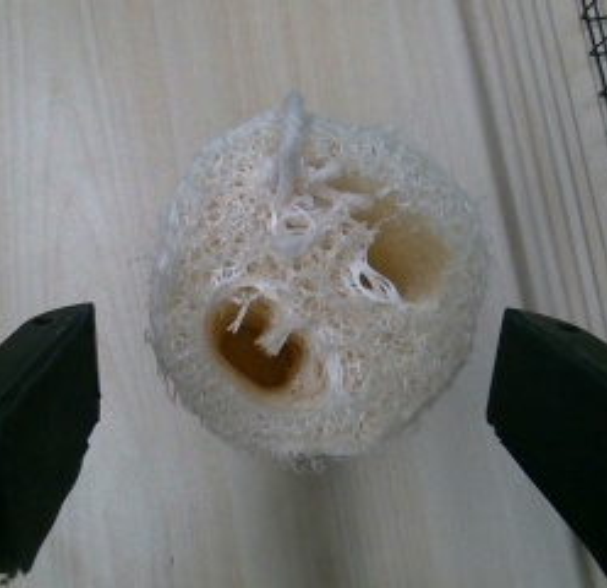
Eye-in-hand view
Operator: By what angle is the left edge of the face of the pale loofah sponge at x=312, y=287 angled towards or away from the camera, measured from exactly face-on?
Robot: 8° towards the camera
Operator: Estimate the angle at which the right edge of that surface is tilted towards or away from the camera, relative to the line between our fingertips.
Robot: 0°
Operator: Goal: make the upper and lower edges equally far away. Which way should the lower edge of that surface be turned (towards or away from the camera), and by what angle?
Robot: turn it 2° towards the camera
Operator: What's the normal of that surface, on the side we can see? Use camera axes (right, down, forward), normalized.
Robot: [0.12, 0.05, -0.99]
